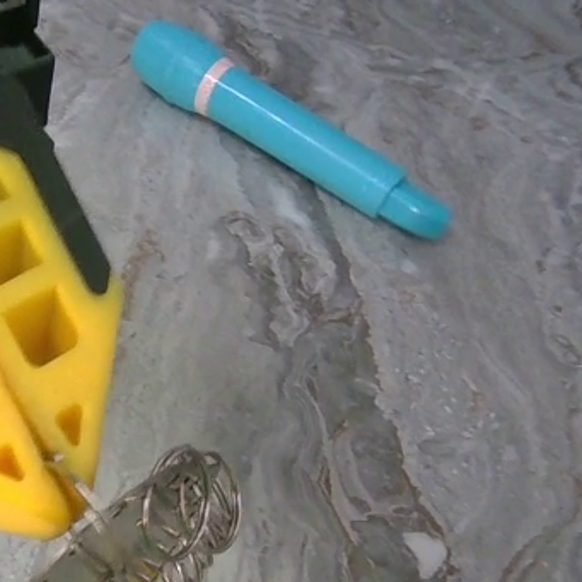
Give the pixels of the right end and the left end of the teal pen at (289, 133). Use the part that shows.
(444, 230) and (136, 39)

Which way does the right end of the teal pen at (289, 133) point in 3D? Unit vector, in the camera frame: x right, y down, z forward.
(0.79, 0.58, -0.17)

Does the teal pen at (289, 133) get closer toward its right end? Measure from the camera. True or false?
true

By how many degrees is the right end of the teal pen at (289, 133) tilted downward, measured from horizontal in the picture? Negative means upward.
32

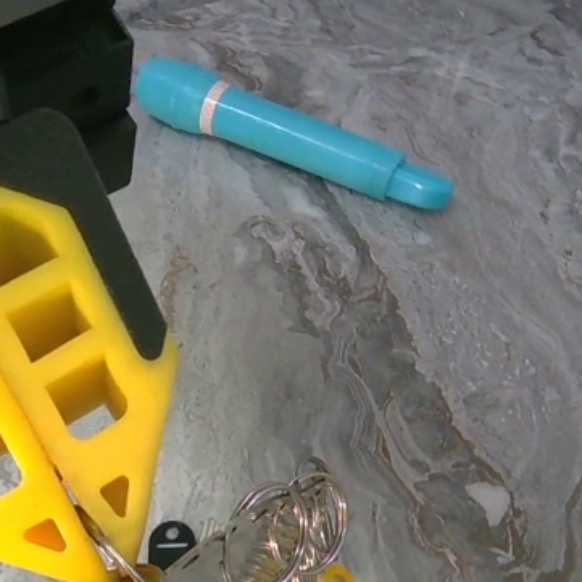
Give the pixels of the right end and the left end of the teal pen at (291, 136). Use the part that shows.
(449, 200) and (137, 76)

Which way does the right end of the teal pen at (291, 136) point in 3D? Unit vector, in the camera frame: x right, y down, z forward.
(0.87, 0.44, -0.21)

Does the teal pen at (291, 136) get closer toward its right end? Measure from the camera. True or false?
true

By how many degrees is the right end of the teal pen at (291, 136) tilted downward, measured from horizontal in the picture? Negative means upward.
22

